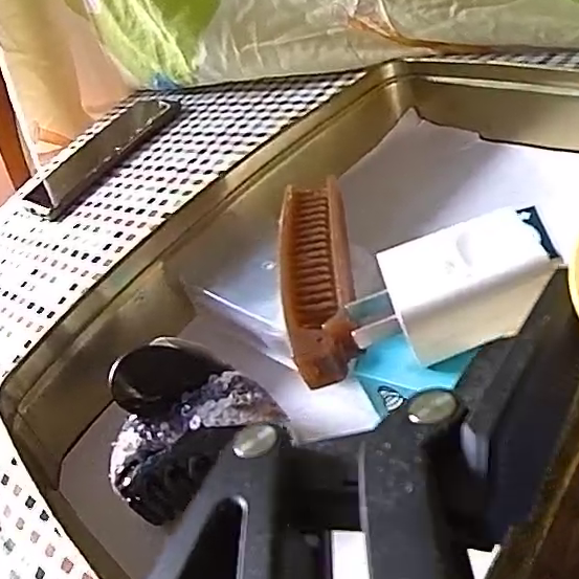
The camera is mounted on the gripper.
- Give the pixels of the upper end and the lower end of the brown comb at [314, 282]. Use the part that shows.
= [311, 177] and [325, 387]
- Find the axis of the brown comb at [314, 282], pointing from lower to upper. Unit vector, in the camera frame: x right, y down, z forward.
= x=0.01, y=-0.63, z=0.78
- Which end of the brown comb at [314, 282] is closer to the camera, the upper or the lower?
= The lower end.
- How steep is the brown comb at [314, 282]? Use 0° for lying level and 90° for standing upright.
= 1°.
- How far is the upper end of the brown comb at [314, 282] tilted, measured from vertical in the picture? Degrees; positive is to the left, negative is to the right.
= 4
